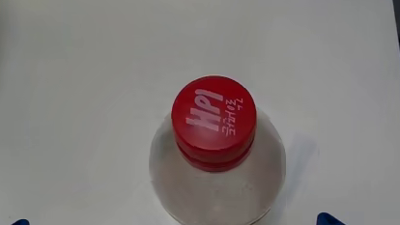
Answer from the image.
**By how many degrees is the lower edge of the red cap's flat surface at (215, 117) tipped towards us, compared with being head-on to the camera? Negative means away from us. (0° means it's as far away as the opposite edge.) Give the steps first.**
Normal (right, down, forward): [-0.08, -0.39, -0.92]
Result: 22

